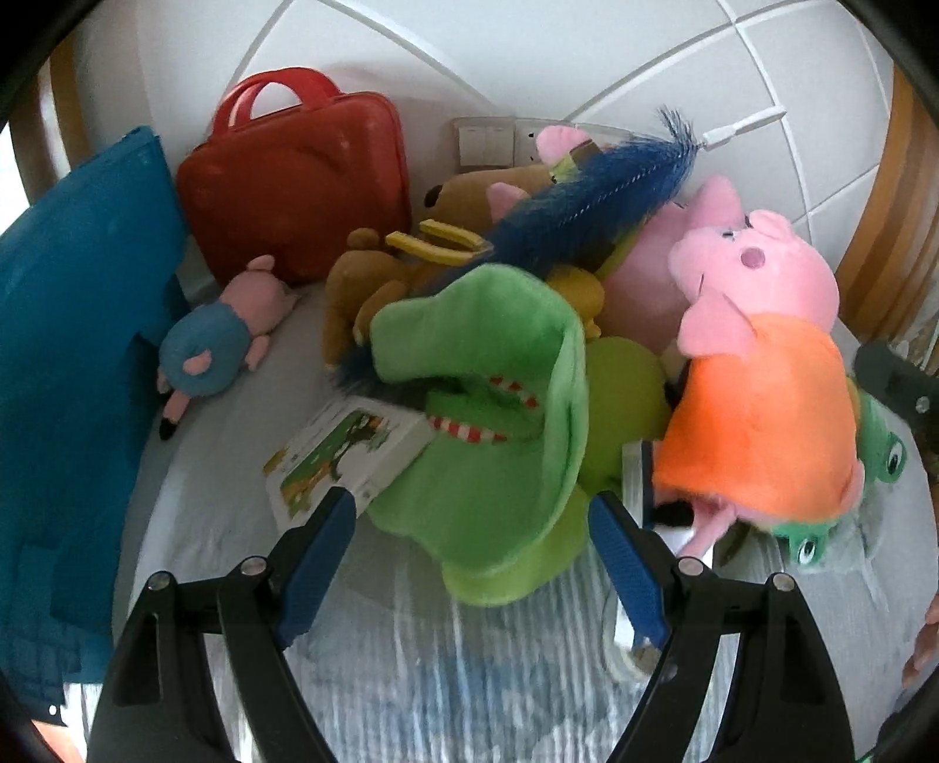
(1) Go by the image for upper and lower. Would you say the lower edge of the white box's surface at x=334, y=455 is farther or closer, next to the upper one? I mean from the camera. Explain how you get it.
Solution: Normal (right, down, forward): x=-0.49, y=-0.73, z=-0.47
Result: Closer.
